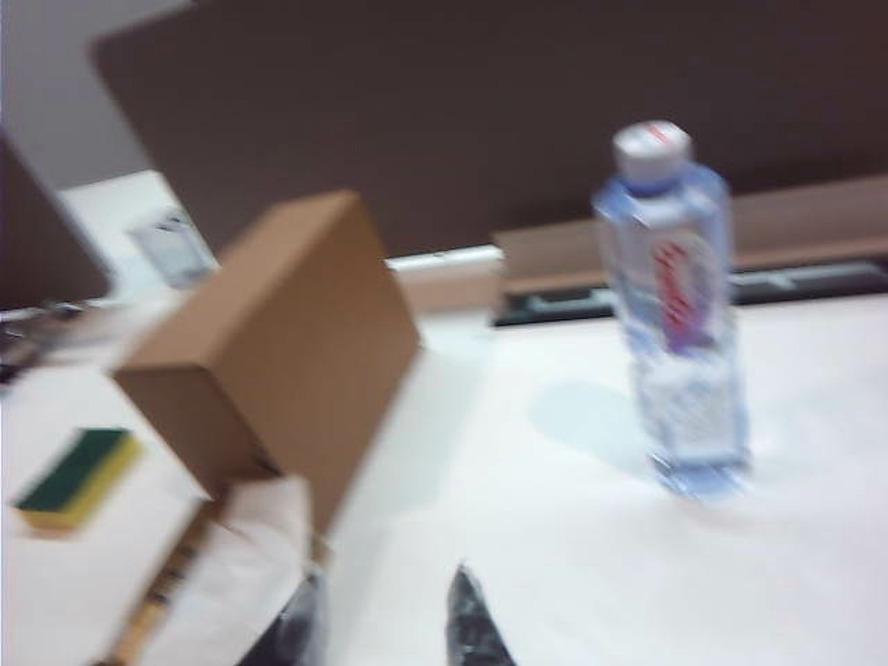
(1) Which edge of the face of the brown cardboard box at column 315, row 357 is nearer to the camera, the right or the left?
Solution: left
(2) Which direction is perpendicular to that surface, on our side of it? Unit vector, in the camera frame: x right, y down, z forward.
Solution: x=0.90, y=-0.08, z=-0.44
